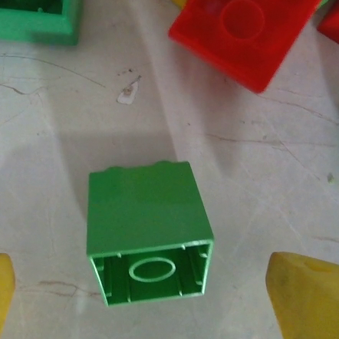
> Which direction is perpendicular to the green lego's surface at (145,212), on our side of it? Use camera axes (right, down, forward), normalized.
x=0.01, y=-0.72, z=-0.70
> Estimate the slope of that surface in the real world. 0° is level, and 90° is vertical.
46 degrees.
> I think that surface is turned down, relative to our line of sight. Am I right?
No.
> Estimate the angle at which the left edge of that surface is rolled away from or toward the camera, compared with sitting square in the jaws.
3 degrees away from the camera.
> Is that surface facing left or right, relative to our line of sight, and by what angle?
3 degrees left.
